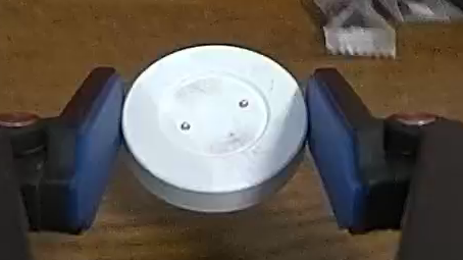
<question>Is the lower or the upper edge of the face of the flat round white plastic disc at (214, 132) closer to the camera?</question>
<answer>lower</answer>
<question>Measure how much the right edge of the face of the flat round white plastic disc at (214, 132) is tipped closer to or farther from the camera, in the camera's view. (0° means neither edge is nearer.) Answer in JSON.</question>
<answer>{"direction": "farther", "degrees": 2}</answer>
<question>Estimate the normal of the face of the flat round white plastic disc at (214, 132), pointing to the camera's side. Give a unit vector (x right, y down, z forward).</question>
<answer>[0.05, -0.55, -0.83]</answer>
